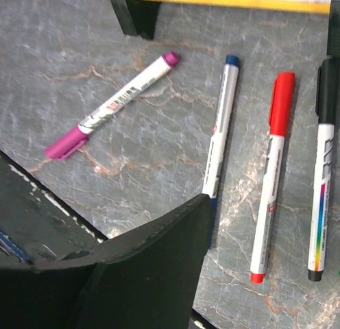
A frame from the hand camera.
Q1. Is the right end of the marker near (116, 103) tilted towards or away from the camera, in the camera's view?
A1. towards the camera

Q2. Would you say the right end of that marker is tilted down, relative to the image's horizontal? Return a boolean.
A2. false

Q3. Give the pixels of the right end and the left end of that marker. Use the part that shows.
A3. (176, 54) and (49, 158)

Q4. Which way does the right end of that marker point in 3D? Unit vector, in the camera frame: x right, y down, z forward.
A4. (0.68, -0.52, -0.52)

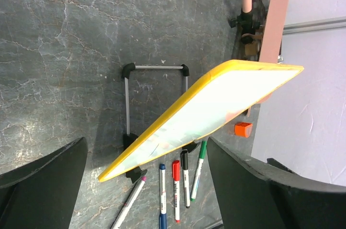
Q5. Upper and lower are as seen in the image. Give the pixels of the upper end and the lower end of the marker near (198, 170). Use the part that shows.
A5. (205, 140) and (192, 201)

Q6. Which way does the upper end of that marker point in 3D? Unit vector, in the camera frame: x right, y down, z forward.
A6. (0.22, -0.97, 0.14)

